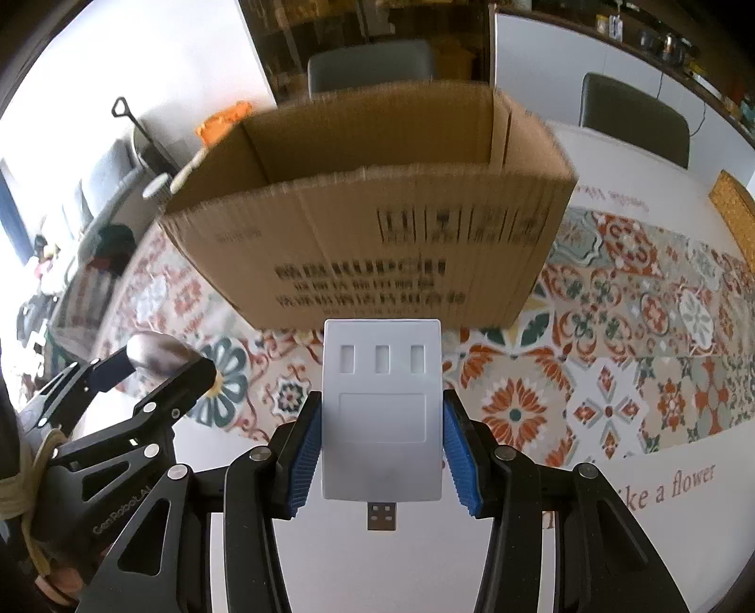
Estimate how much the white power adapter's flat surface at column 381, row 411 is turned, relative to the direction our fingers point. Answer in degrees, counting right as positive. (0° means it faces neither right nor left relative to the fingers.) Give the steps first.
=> Normal (right, down, forward): x=-0.04, y=-0.30, z=-0.95
Fingers: x=0.01, y=-0.20, z=0.98
Result: -2
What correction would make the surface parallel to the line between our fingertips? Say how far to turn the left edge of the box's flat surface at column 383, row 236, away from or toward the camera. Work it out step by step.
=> Normal (right, down, forward): x=-0.07, y=0.87, z=-0.50
Line between the fingertips: x=1.00, y=0.00, z=-0.01
Result: Turn it 3° toward the camera
